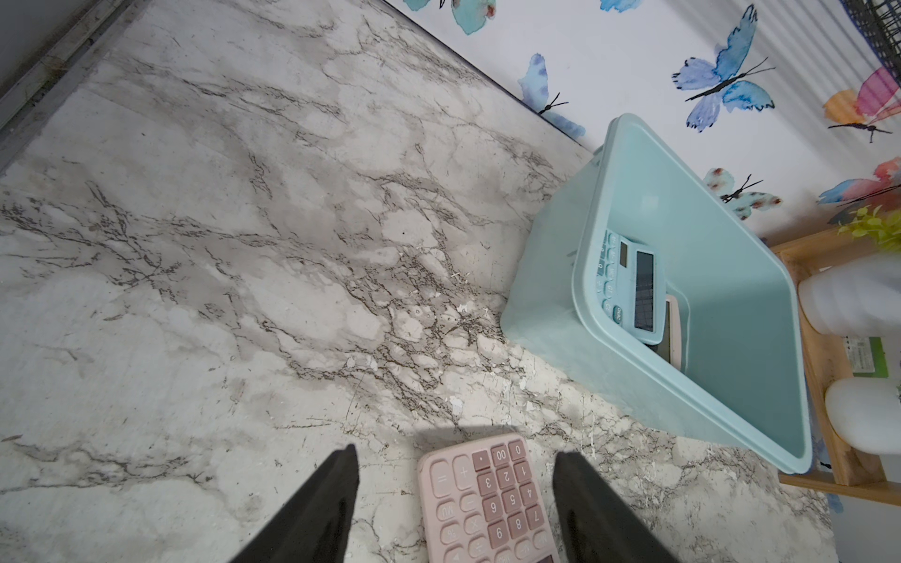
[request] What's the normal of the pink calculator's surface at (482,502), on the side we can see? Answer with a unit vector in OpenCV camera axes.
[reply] [0.40, -0.34, -0.85]
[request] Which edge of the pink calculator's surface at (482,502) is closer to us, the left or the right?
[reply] left
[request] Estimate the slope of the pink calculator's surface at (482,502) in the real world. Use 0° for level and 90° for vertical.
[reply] 4 degrees
